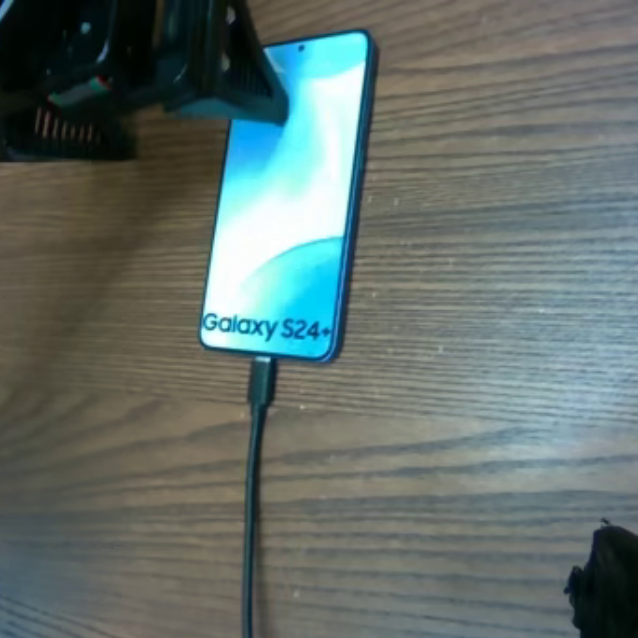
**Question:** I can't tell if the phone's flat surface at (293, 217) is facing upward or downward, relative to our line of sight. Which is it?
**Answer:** Up

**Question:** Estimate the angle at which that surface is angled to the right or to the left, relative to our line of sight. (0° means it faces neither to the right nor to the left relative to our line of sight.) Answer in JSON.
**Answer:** {"direction": "left", "degrees": 28}

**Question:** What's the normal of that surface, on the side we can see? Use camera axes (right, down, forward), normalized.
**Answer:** (-0.41, -0.14, -0.90)

